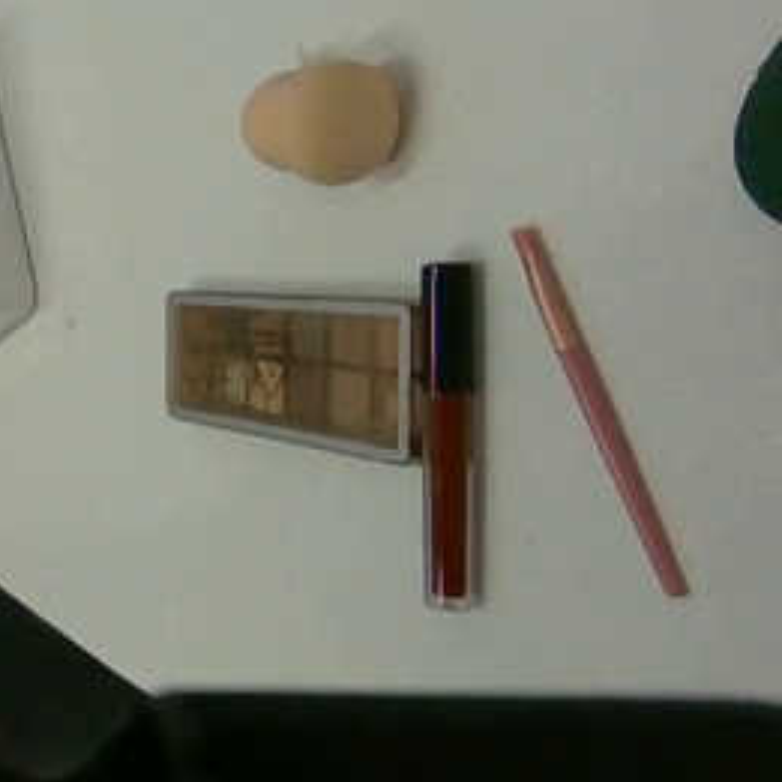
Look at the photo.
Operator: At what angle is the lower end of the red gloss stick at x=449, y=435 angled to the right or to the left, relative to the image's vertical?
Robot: 0 degrees
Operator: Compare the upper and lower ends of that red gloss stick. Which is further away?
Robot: Lower
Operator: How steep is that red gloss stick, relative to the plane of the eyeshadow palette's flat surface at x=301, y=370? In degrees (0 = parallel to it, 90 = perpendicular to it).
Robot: 1 degree
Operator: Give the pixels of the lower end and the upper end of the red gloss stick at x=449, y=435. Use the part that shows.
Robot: x=448, y=608 and x=449, y=264
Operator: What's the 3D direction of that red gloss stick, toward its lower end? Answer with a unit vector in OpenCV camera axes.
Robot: [0.00, 0.99, 0.13]
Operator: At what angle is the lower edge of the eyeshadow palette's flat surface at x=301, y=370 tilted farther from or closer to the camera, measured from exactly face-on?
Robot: Farther by 8 degrees
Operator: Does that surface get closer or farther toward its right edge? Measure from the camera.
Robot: Closer
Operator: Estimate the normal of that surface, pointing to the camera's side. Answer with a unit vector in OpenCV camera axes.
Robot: [-0.72, 0.10, -0.69]
